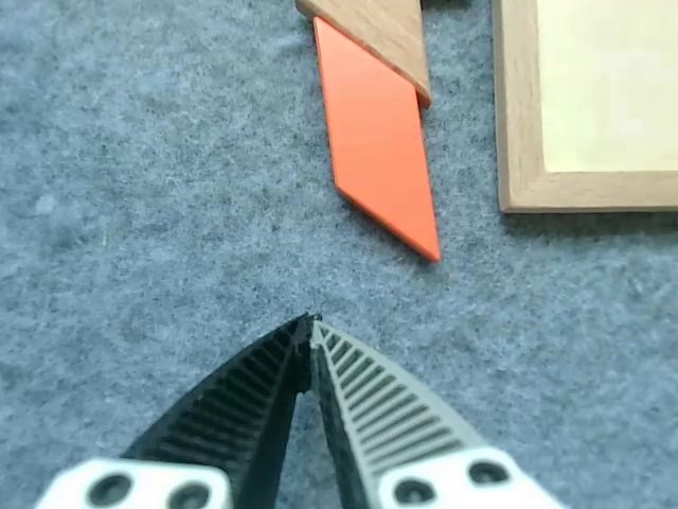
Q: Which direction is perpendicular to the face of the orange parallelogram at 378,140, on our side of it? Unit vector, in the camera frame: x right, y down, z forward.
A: x=-0.02, y=-0.07, z=-1.00
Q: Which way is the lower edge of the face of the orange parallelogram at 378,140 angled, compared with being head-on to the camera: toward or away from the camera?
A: toward the camera
